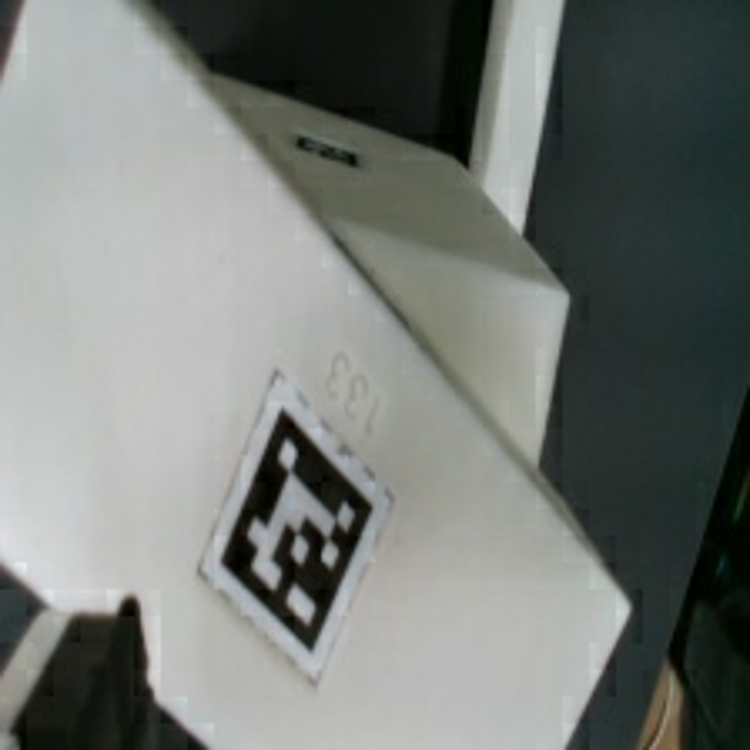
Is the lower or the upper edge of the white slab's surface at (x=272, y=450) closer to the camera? Upper
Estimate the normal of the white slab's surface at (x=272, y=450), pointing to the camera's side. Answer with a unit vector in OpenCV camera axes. (0.10, 0.29, -0.95)
